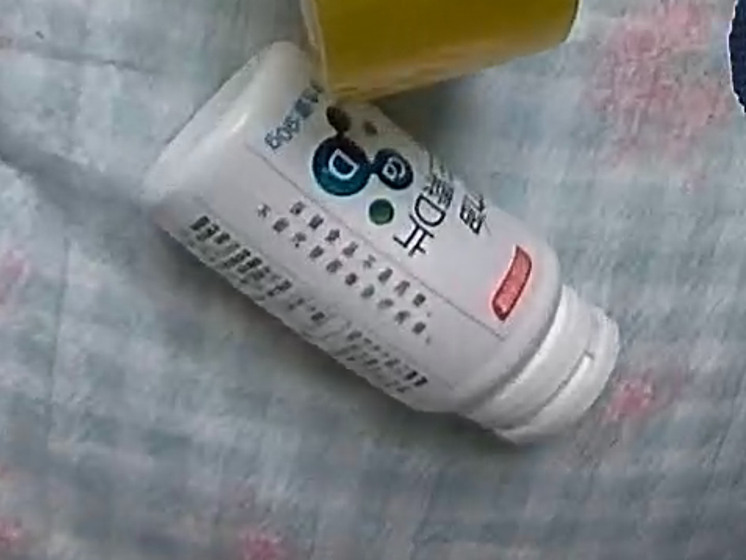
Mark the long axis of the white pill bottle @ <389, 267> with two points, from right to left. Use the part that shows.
<596, 402> and <193, 114>

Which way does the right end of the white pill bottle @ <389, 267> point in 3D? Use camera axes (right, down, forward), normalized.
[0.74, 0.57, 0.37]

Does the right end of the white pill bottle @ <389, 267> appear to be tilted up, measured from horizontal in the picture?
No.

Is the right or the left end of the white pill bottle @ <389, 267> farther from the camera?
The right end.

